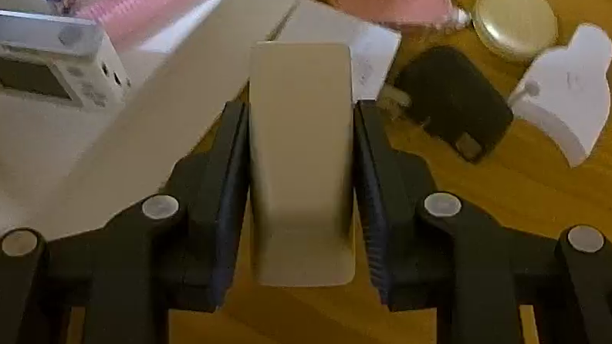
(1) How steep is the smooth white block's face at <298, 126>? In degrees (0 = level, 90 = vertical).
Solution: 1°
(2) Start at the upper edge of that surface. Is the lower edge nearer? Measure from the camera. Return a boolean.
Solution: true
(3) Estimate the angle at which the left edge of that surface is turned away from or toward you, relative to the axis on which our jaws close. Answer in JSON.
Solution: {"direction": "toward", "degrees": 1}
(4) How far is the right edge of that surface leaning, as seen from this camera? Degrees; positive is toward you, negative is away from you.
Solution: -1
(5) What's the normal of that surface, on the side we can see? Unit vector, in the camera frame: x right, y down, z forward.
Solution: x=0.02, y=-0.25, z=-0.97
